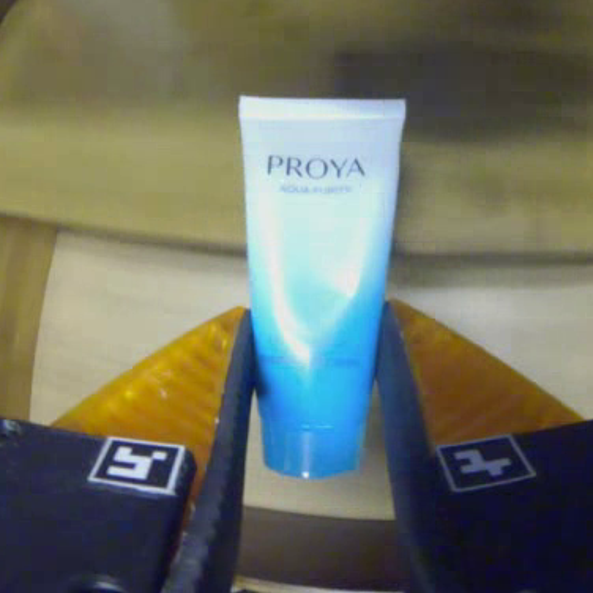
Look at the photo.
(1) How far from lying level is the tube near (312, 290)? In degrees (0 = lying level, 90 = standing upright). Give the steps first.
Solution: Ends: lower (313, 477); upper (312, 98)
Axis, upper to lower (right, down, forward): (0.00, 0.94, 0.35)
Up: (-0.20, -0.10, -0.97)
Result: 26°
